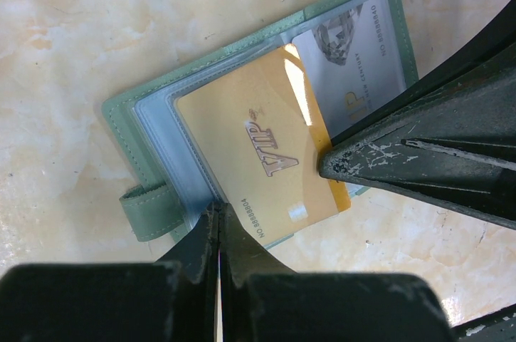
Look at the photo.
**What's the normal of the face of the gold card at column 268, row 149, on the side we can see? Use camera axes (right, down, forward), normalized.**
(0.19, 0.25, -0.95)

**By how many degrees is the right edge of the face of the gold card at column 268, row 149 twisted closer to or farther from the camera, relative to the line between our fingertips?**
4° farther

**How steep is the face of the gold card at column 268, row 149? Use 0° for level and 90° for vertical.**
13°

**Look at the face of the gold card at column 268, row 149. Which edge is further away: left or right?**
Right

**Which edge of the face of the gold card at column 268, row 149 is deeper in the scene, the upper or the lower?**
Lower

